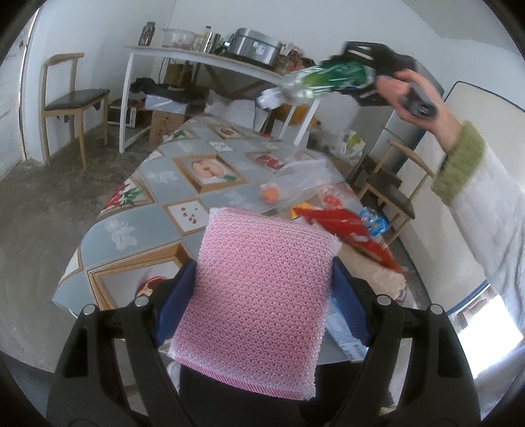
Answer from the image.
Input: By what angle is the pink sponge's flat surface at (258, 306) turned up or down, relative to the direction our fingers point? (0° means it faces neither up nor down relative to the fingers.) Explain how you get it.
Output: Normal (right, down, forward): (-0.06, -0.42, -0.91)
Fingers: (0.00, -0.29, 0.96)
Result: 41 deg up
